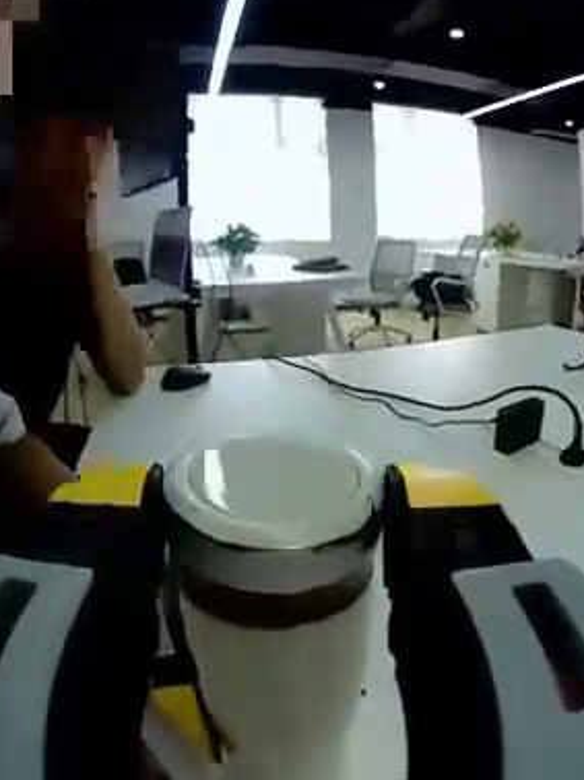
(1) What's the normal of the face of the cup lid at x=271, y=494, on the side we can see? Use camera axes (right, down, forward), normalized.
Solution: [0.04, -0.91, -0.41]
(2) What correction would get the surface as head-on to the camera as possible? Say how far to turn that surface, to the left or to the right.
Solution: turn it 2 degrees left
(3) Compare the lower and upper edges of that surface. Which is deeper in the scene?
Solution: upper
